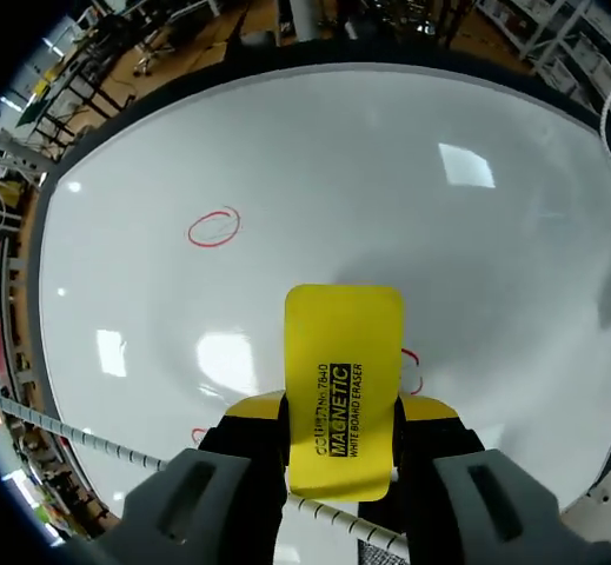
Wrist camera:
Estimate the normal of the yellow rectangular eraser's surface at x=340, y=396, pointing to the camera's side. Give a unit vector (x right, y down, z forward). (-0.15, -0.15, -0.98)
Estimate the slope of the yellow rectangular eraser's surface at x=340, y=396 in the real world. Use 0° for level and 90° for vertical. 5°.
